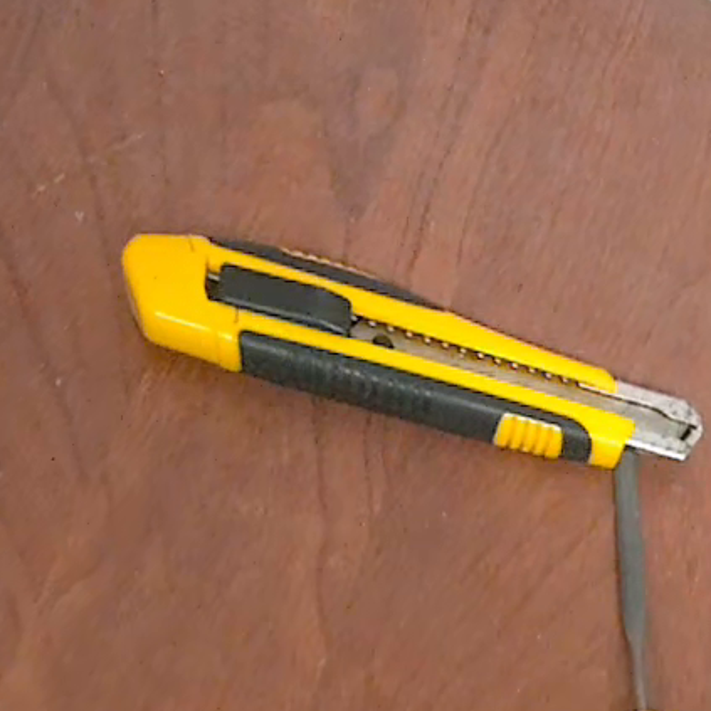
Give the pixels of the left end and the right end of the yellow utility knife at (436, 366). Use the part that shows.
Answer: (122, 267) and (697, 449)
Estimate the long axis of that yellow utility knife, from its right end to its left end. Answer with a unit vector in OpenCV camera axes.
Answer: x=-0.98, y=-0.21, z=0.01
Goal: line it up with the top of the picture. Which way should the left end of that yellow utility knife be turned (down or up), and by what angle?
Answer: Turn it 18 degrees down.
